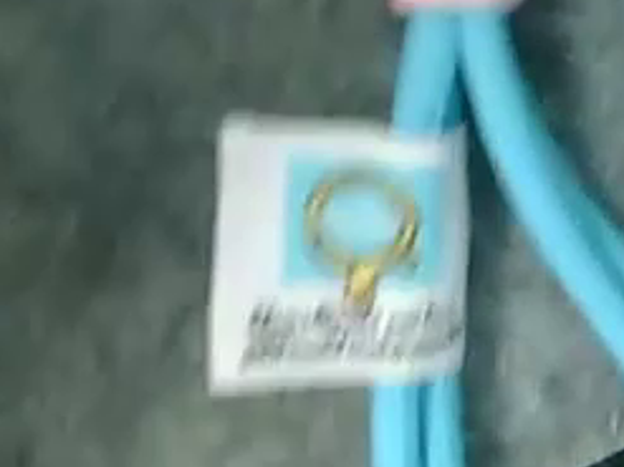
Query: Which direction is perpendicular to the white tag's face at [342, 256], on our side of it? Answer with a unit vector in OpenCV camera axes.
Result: [-0.35, 0.23, -0.91]
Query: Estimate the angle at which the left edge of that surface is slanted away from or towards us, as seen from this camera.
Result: away by 20 degrees
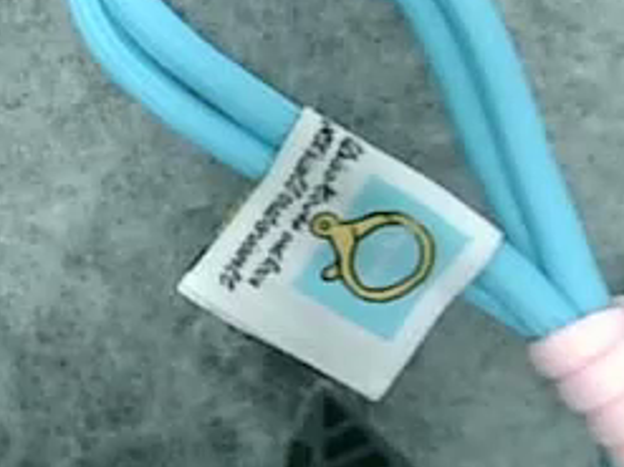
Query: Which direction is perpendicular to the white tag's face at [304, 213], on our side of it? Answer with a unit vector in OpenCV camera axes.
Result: [0.13, 0.04, -0.99]
